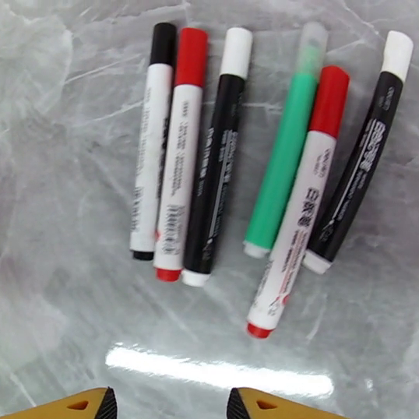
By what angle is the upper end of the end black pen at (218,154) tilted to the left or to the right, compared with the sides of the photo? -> 11 degrees to the right.
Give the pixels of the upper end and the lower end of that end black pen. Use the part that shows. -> (241,28) and (190,285)
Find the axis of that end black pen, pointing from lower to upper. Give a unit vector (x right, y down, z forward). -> [0.21, -0.98, -0.04]
